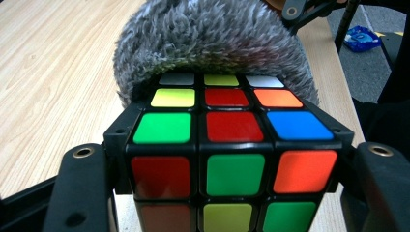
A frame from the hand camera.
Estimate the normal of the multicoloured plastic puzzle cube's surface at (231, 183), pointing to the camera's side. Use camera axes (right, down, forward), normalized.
[0.02, 0.47, -0.89]
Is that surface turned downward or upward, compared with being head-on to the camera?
Down.
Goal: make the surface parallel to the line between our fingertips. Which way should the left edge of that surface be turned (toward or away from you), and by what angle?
Turn it 1 degree away from me.
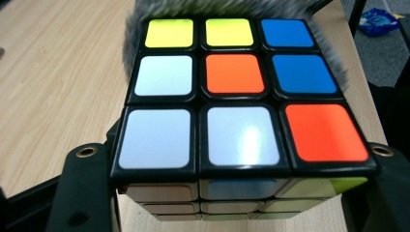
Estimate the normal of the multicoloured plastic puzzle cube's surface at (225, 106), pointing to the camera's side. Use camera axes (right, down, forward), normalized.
[-0.05, -0.51, -0.86]
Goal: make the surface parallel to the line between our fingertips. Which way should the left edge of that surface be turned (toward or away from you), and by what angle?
Turn it 3 degrees toward me.
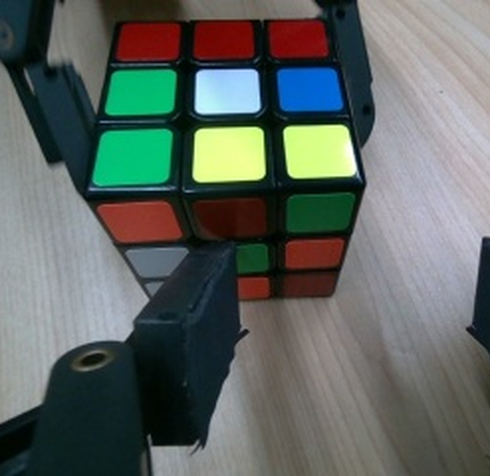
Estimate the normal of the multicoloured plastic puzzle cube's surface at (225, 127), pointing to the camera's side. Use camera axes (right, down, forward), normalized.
[-0.11, -0.41, -0.90]
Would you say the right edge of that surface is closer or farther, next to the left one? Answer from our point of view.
Closer.
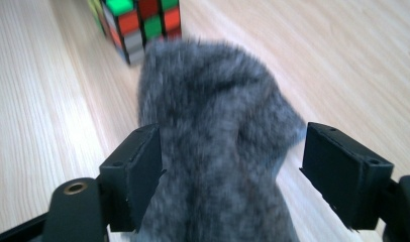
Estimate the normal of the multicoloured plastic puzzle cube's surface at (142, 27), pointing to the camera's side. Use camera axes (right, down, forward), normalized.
[0.62, 0.70, -0.37]
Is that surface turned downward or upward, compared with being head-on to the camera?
Down.
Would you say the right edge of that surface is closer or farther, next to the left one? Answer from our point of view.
Farther.
